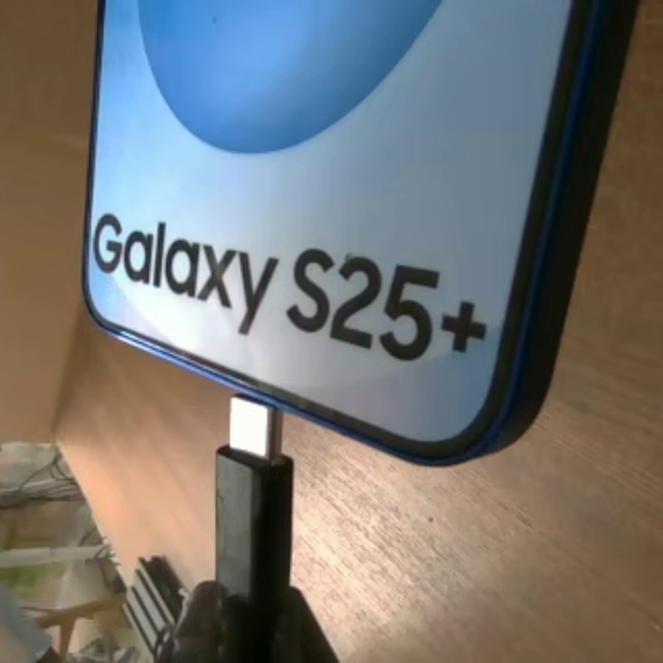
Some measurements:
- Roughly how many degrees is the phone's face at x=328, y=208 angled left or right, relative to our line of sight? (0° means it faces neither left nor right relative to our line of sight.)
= 40 degrees left.
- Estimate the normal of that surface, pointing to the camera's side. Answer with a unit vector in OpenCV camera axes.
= (-0.63, 0.01, -0.78)
